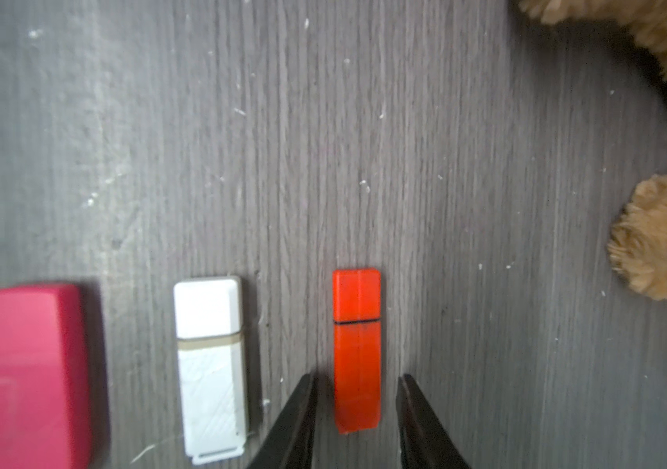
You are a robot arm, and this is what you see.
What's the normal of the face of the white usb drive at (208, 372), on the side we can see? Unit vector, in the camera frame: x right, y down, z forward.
x=0.17, y=0.03, z=-0.98

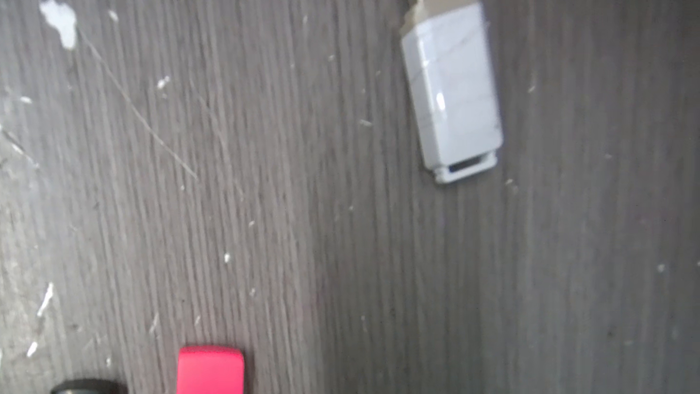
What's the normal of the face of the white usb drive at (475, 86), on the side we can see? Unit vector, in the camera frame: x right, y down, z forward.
x=0.30, y=-0.06, z=-0.95

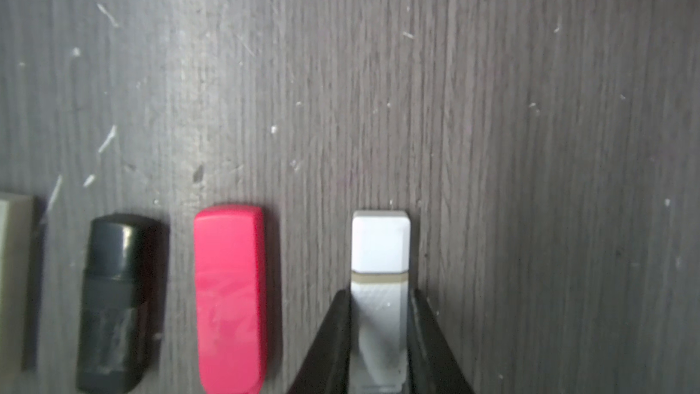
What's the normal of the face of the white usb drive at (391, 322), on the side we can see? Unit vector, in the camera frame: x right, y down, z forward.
x=-0.06, y=0.21, z=-0.98

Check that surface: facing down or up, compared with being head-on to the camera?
down

